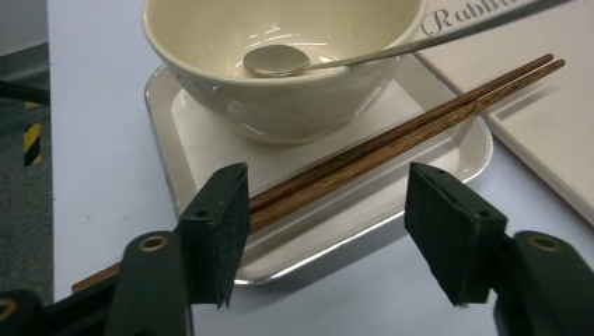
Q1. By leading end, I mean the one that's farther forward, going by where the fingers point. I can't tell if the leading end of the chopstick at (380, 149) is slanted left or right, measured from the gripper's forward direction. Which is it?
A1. Right.

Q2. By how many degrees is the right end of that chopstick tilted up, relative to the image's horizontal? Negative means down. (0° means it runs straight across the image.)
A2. 27

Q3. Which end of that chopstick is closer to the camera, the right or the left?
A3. Left.

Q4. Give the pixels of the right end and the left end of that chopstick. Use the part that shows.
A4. (561, 56) and (244, 219)

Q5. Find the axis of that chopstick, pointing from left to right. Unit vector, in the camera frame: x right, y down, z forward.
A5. (0.87, -0.43, 0.23)

